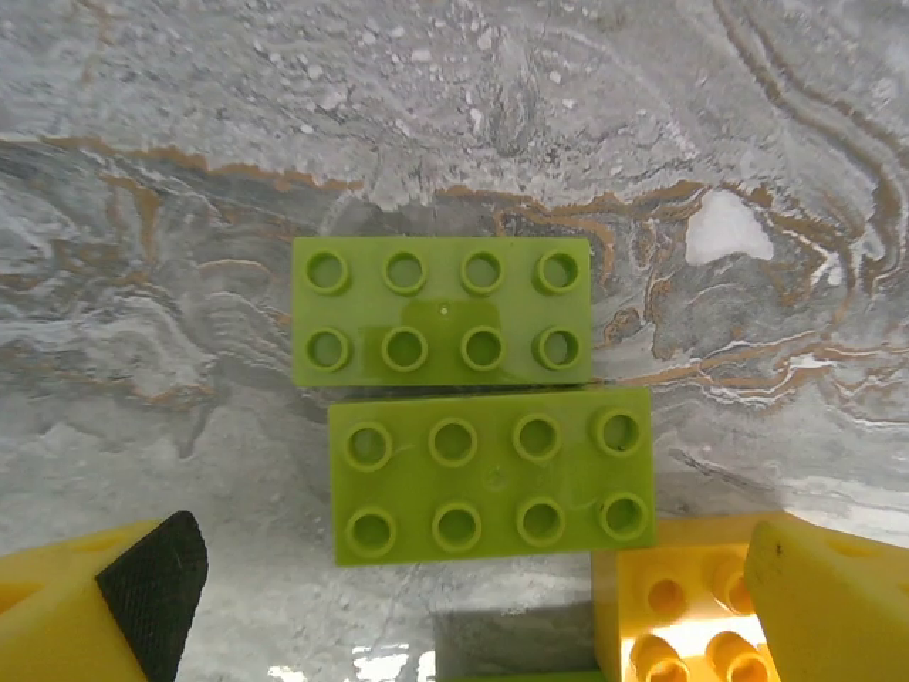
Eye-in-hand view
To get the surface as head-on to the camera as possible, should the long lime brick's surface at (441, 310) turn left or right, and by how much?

turn it 2 deg left

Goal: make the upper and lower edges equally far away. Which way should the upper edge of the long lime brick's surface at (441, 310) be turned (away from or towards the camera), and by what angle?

turn it 3 deg towards the camera

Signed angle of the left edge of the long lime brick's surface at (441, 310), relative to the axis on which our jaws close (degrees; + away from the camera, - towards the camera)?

-4

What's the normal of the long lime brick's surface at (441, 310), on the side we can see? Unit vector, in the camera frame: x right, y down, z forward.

(0.05, 0.00, -1.00)

